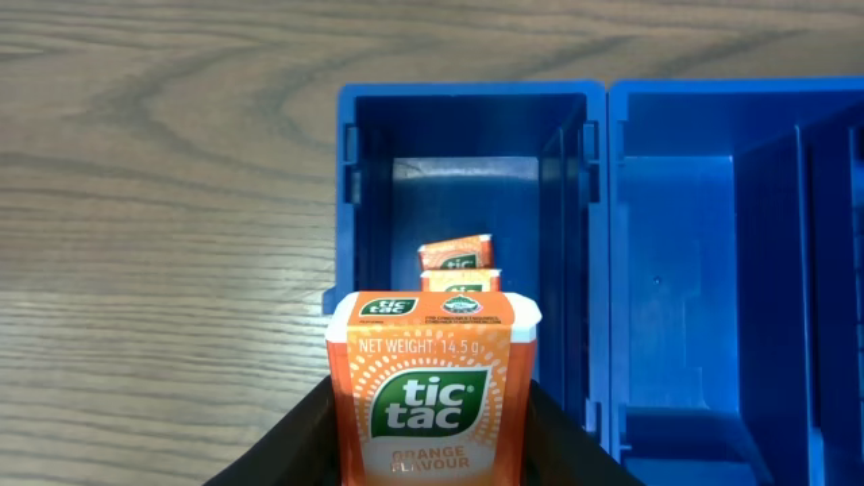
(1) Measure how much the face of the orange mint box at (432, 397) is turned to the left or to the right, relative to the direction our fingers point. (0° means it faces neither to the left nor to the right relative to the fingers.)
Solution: Right by 4 degrees
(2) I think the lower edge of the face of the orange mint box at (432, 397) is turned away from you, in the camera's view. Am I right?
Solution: Yep
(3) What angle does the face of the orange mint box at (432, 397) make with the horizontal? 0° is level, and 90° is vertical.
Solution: 17 degrees
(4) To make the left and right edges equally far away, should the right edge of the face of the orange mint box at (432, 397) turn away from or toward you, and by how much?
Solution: Turn it toward me by 1 degree
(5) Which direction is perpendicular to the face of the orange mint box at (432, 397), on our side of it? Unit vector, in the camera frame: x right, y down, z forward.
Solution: (0.02, 0.24, -0.97)
